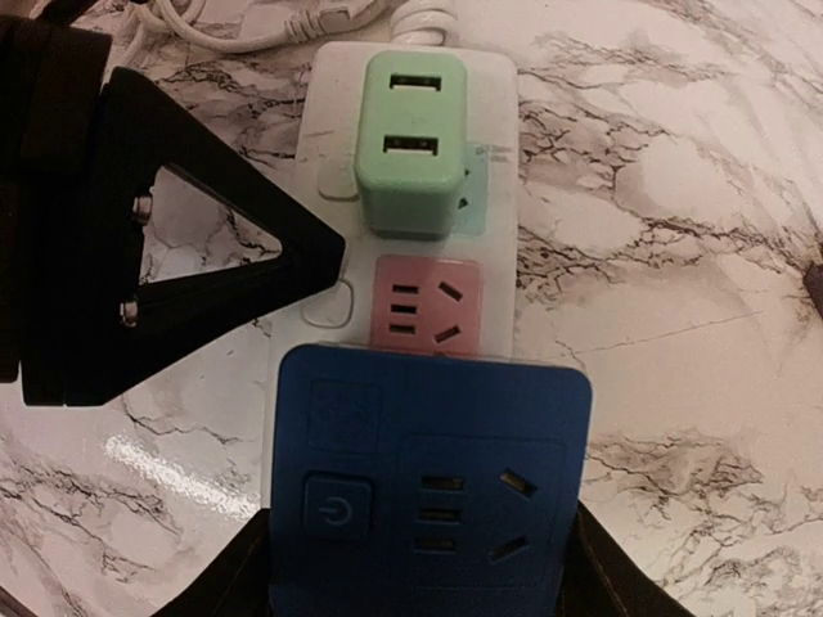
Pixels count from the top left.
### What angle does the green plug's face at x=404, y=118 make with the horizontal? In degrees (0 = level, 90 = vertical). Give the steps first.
Normal (right, down, forward): (0.02, -0.11, -0.99)
Up: (0.03, -0.10, -0.99)
Result: 1°

